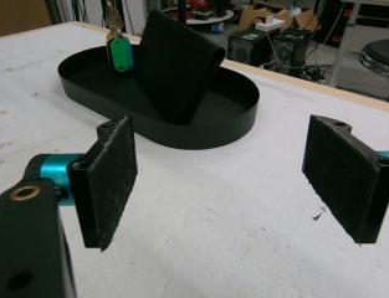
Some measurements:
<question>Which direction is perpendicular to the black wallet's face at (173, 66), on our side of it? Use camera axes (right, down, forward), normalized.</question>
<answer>x=-0.78, y=-0.14, z=-0.62</answer>
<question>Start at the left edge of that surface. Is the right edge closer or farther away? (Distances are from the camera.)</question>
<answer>closer</answer>
